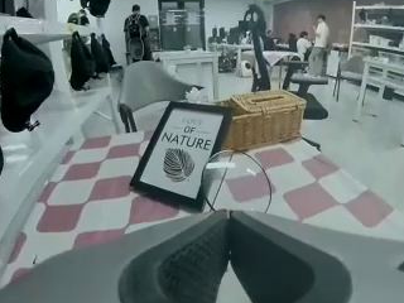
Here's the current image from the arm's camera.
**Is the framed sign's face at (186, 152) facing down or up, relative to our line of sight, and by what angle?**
up by 26 degrees

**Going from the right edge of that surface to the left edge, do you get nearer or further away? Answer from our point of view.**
further away

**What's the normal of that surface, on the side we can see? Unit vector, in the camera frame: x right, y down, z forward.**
(-0.27, -0.41, -0.87)

